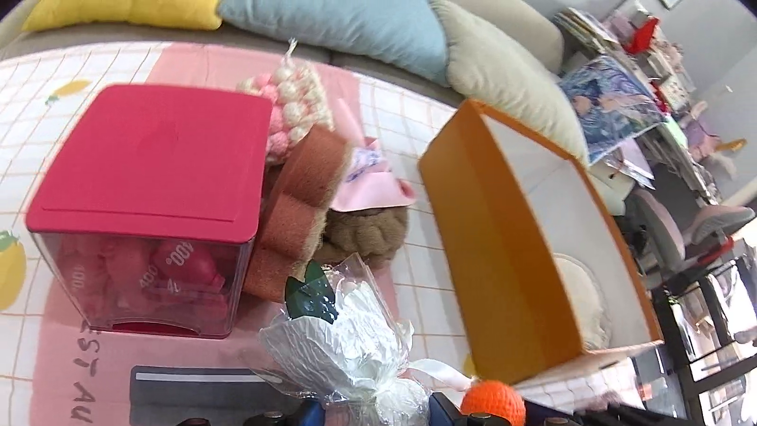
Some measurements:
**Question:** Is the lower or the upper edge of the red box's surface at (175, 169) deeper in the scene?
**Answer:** Upper

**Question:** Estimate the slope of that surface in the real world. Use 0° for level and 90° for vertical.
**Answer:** 2 deg

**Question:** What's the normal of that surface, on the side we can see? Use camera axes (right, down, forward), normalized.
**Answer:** [0.43, -0.59, -0.68]

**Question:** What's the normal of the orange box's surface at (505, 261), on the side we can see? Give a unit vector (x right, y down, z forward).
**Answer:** [-0.88, -0.16, -0.44]

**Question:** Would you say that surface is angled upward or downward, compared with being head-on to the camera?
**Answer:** Up

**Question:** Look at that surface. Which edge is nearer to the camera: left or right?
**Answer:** Right

